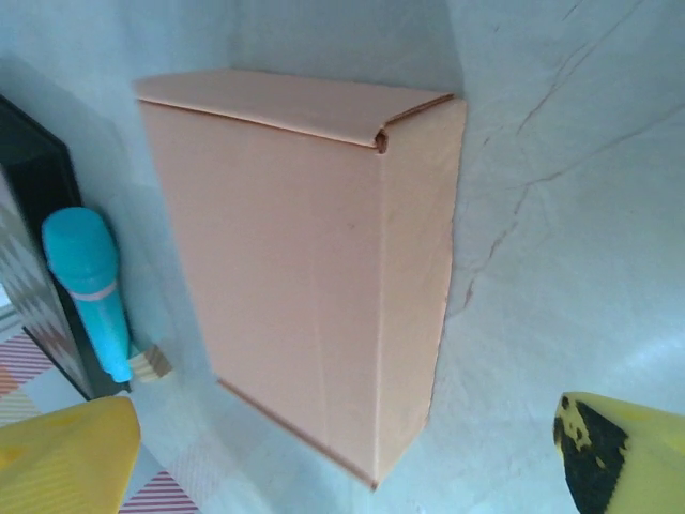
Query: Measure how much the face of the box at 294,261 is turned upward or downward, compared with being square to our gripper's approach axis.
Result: 7° downward
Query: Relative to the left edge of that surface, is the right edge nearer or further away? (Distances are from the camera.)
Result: nearer
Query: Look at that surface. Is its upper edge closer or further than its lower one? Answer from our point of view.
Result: closer
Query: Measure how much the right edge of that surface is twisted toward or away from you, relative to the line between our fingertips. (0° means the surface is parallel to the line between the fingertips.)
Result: 36° toward me
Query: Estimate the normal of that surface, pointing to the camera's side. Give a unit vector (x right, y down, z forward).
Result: (-0.58, 0.45, -0.68)
